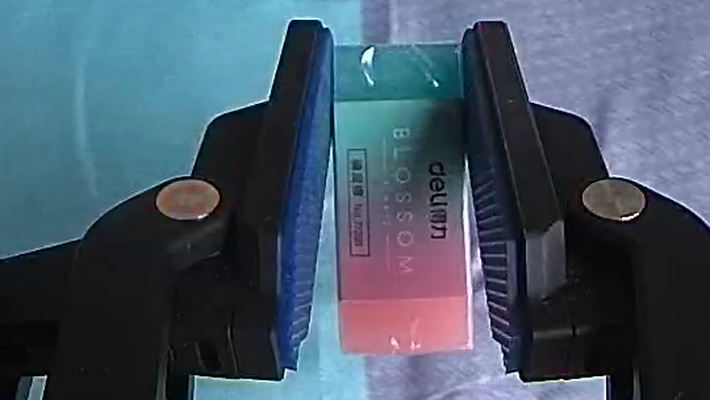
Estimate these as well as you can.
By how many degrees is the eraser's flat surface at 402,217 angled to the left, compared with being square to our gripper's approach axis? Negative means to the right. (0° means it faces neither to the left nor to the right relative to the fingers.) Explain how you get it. Normal (right, down, forward): x=-0.05, y=0.18, z=-0.98
Fingers: x=0.04, y=-0.65, z=0.76
Result: 0
